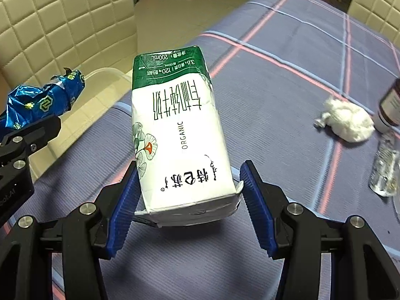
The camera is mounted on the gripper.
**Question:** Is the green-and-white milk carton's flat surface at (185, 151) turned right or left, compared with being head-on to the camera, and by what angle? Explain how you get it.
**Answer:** Normal (right, down, forward): (-0.05, -0.38, -0.92)
Result: Left by 7 deg

